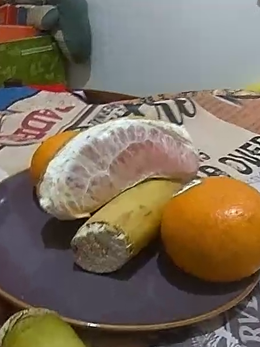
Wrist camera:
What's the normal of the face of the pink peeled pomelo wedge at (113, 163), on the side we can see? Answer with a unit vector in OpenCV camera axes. x=0.37, y=-0.20, z=-0.91
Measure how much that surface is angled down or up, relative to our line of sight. Up by 14 deg.
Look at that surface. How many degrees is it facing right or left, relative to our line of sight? Right by 20 deg.
